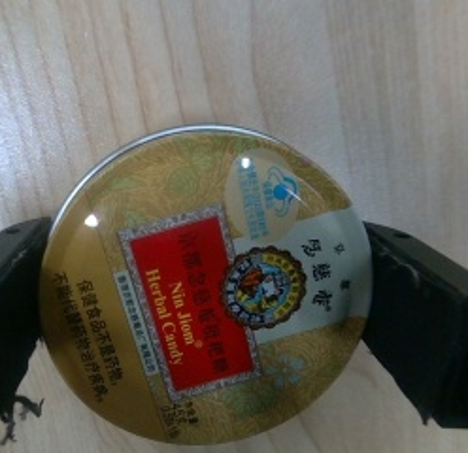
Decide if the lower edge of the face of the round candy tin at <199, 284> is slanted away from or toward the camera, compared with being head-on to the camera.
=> away
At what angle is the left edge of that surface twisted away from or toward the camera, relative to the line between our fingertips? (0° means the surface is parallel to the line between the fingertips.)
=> 1° toward
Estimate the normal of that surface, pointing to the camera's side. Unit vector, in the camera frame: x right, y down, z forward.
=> x=0.21, y=0.21, z=-0.96
